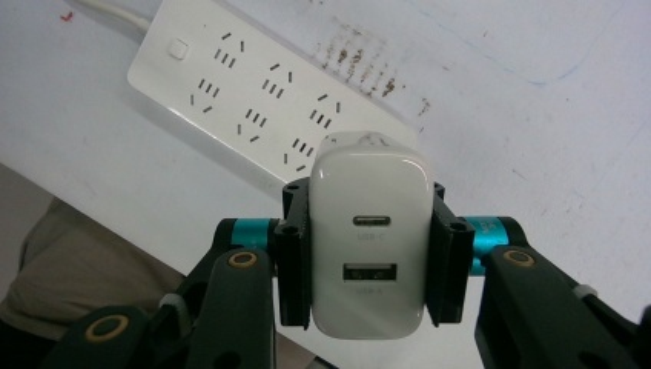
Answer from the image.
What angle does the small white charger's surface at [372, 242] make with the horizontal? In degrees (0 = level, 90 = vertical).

6 degrees

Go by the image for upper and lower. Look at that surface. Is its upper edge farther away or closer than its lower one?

Closer

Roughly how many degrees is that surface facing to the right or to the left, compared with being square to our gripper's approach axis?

To the left by 1 degree

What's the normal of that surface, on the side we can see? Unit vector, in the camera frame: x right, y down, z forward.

[0.00, 0.24, -0.97]

